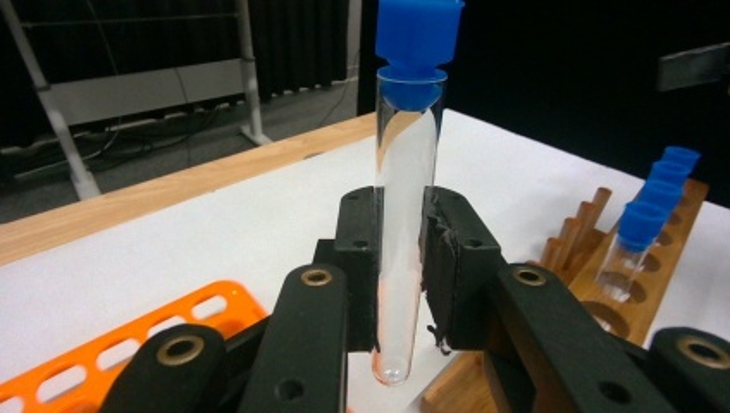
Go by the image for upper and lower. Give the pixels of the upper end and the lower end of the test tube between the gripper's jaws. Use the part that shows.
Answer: (x=408, y=68) and (x=394, y=385)
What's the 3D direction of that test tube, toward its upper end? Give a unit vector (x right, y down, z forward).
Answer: x=-0.01, y=-0.86, z=-0.51
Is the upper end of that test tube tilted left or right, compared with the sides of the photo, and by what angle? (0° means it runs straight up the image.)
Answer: Right by 3°
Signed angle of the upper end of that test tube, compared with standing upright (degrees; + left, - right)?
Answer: 4
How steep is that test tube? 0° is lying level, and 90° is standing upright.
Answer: 84°
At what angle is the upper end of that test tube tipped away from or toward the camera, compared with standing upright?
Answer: Away by 4°
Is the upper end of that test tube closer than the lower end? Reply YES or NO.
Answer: YES
